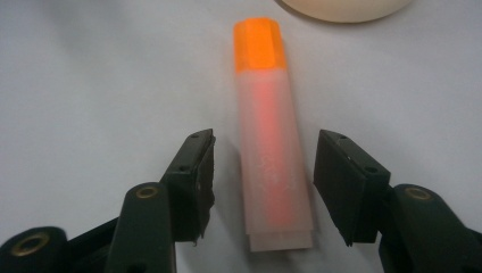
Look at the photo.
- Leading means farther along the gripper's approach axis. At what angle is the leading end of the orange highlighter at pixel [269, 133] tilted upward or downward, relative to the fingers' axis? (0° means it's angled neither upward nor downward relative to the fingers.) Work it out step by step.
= Ends: upper [254, 17]; lower [283, 249]
Axis, lower to upper (right, down, forward): (-0.07, -0.93, 0.37)
Fingers: (-0.01, -0.31, 0.95)
Result: 50° upward
